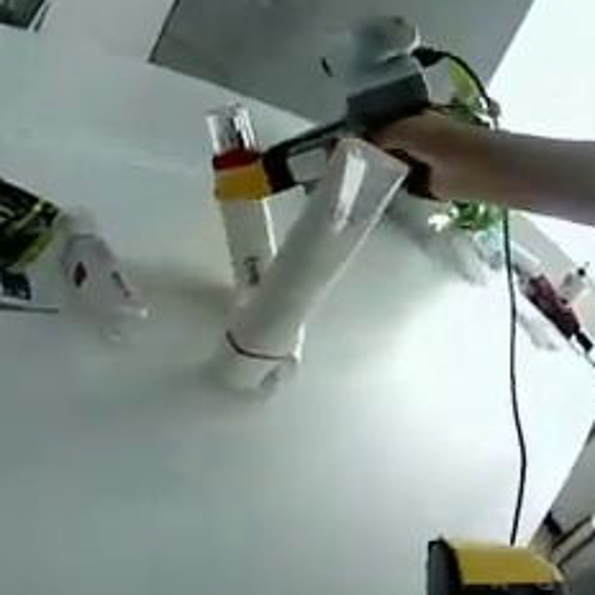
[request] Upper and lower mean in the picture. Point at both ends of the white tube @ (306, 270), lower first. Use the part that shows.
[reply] (230, 389) and (376, 148)
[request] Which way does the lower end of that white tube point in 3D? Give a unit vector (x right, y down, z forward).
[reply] [-0.49, 0.77, 0.42]
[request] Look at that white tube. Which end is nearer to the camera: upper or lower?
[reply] Upper
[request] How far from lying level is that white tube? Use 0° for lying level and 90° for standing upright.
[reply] 87 degrees
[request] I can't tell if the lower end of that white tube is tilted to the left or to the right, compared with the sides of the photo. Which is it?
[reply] Left
